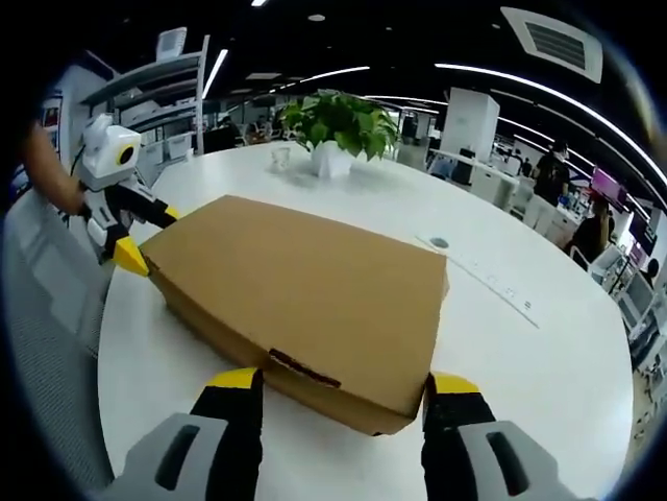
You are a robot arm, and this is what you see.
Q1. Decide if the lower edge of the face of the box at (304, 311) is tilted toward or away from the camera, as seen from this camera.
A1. toward

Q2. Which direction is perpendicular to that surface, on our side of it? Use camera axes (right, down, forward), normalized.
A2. (0.04, -0.82, -0.57)

